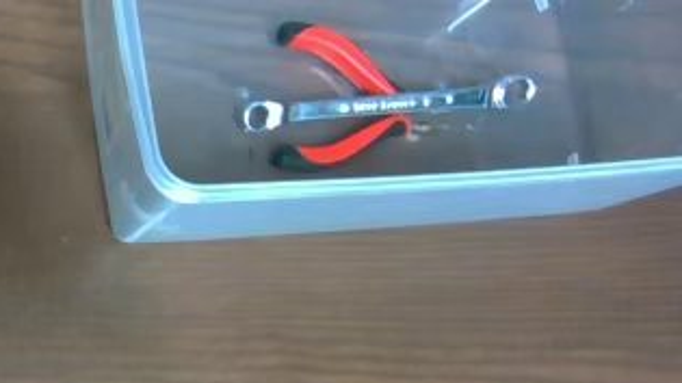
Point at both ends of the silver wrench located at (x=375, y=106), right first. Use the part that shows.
(x=534, y=93) and (x=241, y=117)

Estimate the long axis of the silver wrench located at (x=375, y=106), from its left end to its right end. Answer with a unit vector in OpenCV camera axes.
(0.83, -0.04, 0.56)

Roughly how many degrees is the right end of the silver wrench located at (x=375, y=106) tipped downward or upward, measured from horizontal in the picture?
up by 5°

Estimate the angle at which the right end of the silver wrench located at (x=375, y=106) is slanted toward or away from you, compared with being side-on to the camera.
away by 37°

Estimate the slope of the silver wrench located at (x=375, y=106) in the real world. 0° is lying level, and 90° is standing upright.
0°

